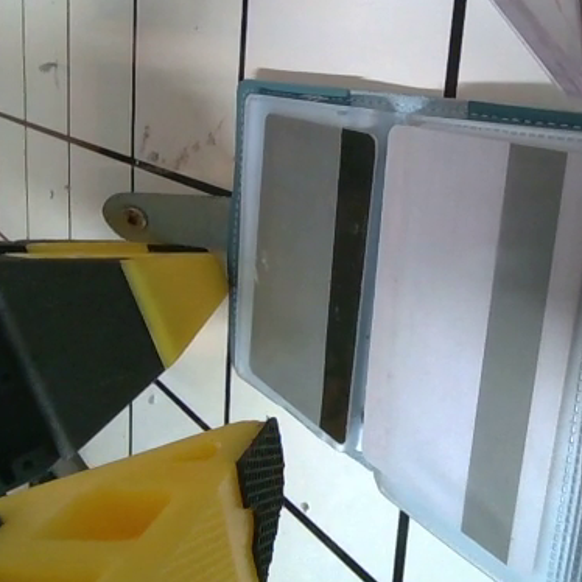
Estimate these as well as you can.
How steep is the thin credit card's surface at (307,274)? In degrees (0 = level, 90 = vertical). 2 degrees.
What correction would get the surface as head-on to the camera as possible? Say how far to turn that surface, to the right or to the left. Turn it to the right by 57 degrees.
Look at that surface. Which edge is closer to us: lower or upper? The upper edge.
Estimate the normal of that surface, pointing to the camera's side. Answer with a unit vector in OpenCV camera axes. (-0.85, 0.13, -0.51)
